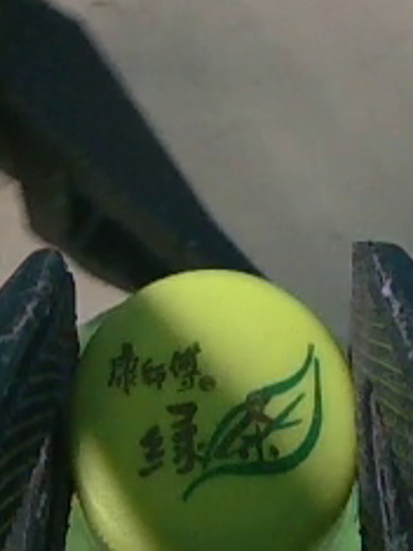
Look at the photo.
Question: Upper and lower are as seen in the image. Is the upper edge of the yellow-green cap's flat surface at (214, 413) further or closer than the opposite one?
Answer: Further.

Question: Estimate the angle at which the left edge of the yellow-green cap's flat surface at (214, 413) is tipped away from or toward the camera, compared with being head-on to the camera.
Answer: 3 deg toward the camera.

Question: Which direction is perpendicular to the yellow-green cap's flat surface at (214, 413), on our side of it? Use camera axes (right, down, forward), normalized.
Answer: (0.04, -0.32, -0.95)

